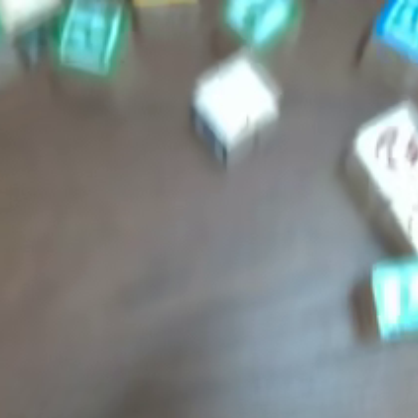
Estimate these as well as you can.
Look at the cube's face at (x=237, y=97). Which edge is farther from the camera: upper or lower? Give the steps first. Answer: Normal (right, down, forward): [0.01, -0.19, -0.98]
Result: Upper.
